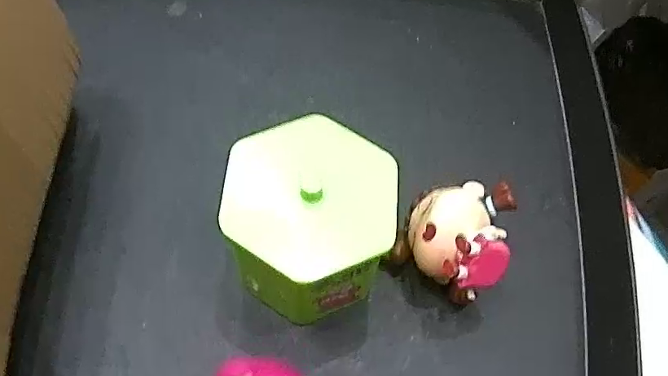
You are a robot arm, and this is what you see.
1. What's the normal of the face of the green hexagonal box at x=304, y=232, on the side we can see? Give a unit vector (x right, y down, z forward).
[0.06, -0.48, -0.87]
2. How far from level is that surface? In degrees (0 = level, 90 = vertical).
4°
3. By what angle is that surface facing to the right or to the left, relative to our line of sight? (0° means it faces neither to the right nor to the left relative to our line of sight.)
1° right
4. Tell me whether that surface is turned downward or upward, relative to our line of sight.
up
